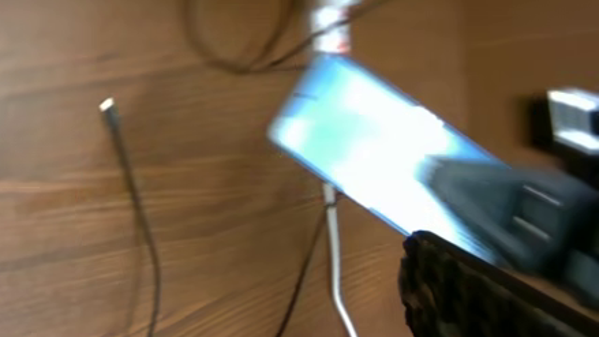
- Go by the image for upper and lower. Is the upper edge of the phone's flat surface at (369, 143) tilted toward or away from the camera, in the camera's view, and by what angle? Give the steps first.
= Normal (right, down, forward): x=0.32, y=0.05, z=-0.94
Result: 0 degrees
